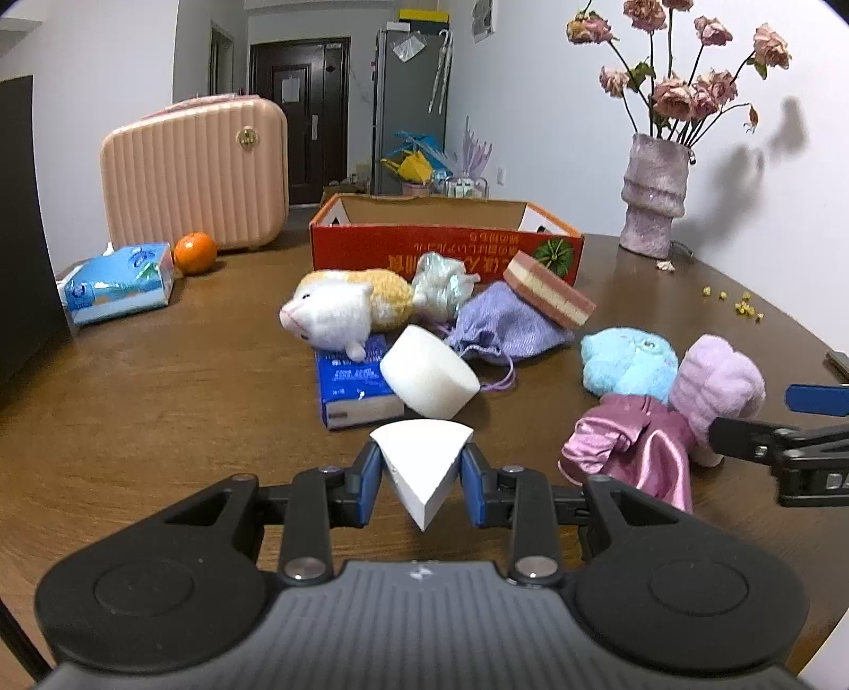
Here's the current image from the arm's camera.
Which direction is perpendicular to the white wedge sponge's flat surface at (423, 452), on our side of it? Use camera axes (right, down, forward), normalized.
(-0.03, -0.91, -0.41)

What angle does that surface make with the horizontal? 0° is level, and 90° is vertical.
8 degrees

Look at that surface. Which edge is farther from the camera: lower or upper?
the upper edge

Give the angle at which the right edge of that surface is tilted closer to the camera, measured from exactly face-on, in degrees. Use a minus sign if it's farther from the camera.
3

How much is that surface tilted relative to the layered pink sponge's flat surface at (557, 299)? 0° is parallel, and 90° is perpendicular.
82 degrees

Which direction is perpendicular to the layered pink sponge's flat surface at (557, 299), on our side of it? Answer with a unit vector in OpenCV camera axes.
(-0.07, 0.29, -0.95)

